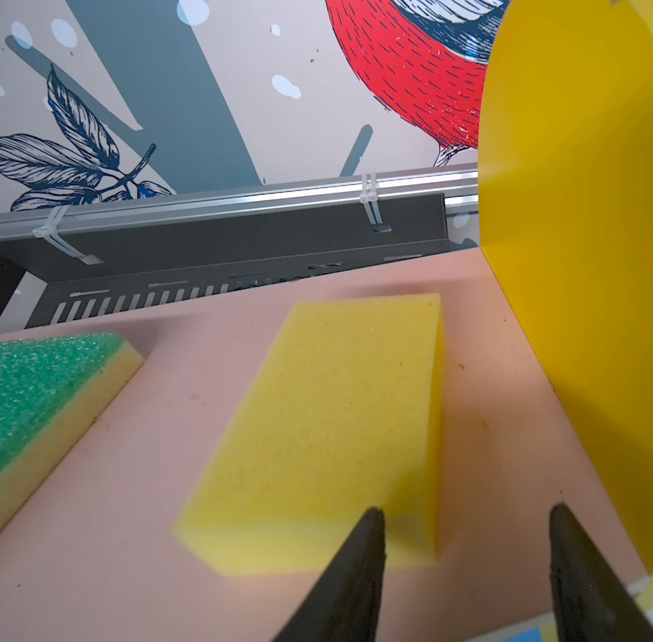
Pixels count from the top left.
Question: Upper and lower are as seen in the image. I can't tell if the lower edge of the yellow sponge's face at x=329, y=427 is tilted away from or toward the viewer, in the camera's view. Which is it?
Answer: toward

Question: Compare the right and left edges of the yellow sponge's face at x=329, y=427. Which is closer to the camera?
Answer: right

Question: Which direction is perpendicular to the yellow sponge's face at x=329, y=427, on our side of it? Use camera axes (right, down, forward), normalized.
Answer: [-0.29, -0.74, -0.60]

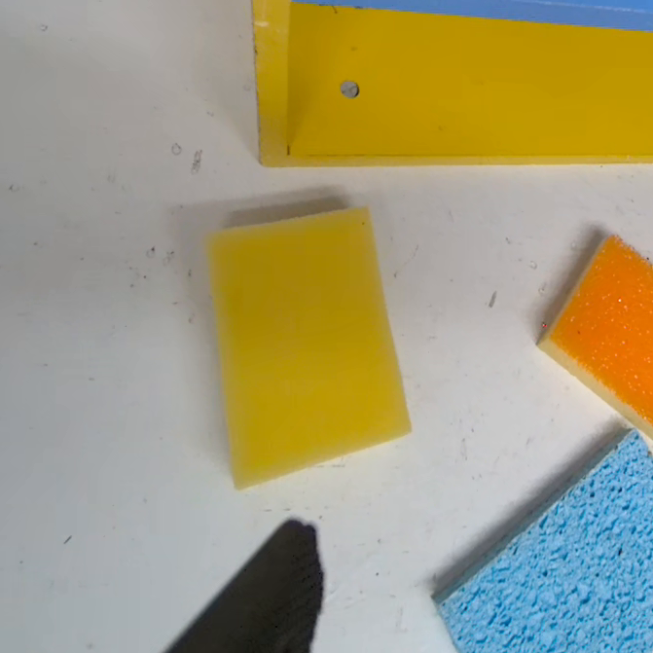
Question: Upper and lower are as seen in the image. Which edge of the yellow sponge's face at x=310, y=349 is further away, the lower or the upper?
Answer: upper

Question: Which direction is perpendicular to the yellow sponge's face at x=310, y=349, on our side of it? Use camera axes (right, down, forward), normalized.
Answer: [0.06, -0.19, -0.98]

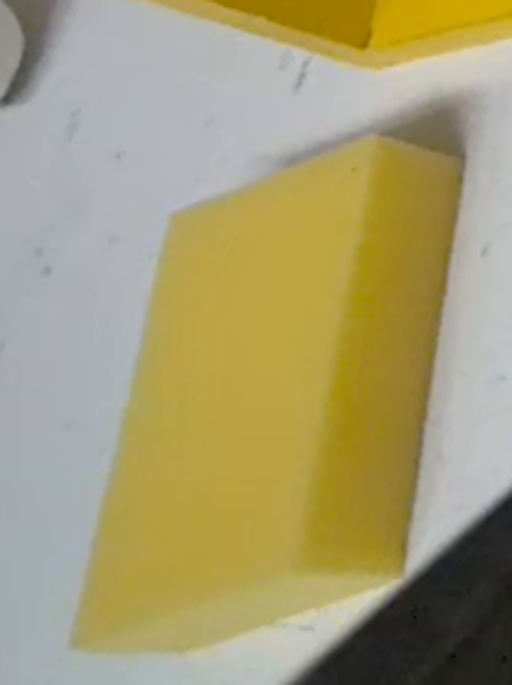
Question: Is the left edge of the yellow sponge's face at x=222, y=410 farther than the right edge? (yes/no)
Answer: yes

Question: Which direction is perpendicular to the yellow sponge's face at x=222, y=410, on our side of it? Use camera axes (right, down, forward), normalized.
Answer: [-0.78, -0.21, -0.59]

